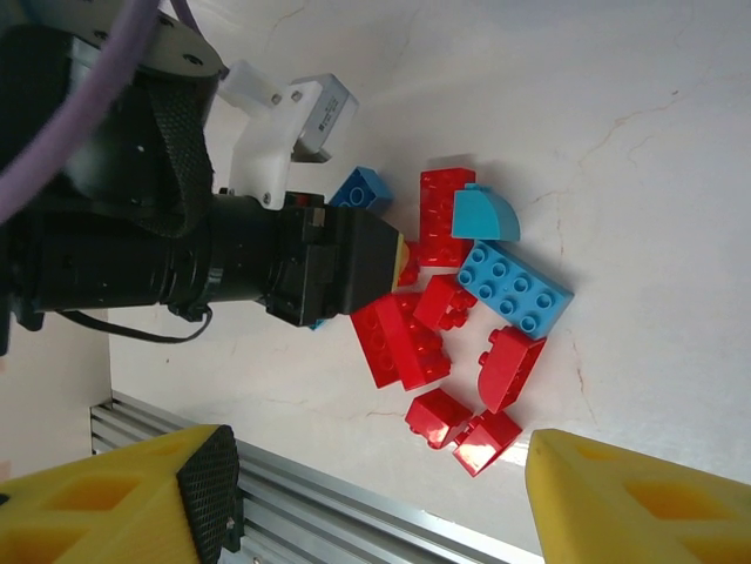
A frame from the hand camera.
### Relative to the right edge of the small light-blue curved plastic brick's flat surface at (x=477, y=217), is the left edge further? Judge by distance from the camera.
yes

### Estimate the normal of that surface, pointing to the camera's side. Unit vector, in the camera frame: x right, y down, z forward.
x=-0.60, y=0.02, z=-0.80

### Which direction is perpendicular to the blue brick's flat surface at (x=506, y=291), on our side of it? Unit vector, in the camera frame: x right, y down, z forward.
x=-0.61, y=0.02, z=-0.79

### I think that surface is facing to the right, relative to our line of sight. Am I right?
no

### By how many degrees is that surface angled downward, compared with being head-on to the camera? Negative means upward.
2

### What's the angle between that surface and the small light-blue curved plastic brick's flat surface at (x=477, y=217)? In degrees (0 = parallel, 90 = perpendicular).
0 deg

